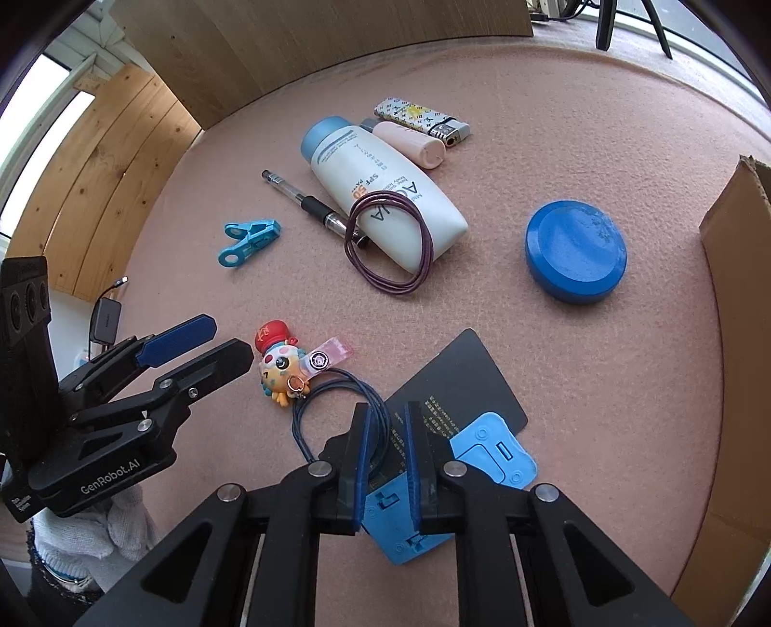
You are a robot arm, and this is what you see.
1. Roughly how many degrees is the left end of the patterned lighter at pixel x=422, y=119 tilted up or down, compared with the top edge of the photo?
Up by 21 deg
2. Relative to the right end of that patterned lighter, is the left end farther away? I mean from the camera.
Yes
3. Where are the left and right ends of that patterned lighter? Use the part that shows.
x=376, y=103 and x=467, y=139
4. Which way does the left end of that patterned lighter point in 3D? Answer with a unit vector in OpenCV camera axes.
(-0.62, -0.66, 0.44)
